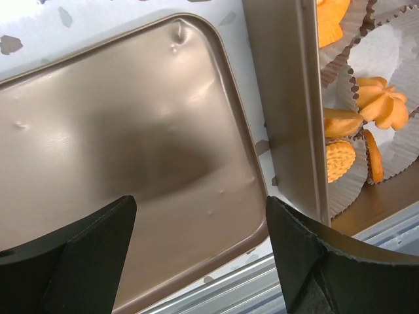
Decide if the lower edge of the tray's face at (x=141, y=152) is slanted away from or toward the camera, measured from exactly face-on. Away from the camera
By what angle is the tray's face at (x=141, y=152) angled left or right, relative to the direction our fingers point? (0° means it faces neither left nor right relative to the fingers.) 19° right
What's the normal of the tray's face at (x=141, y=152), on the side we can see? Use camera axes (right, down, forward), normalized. [0.30, 0.40, -0.87]
